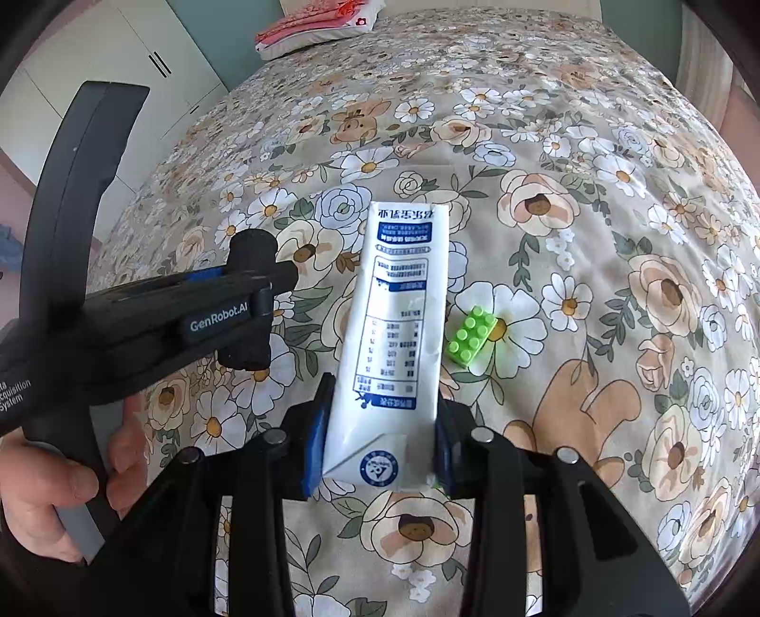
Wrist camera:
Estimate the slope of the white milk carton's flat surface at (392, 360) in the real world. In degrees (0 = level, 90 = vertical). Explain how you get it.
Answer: Normal (right, down, forward): [-0.11, -0.44, -0.89]
Up: [-0.27, -0.43, -0.86]
Result: 10 deg
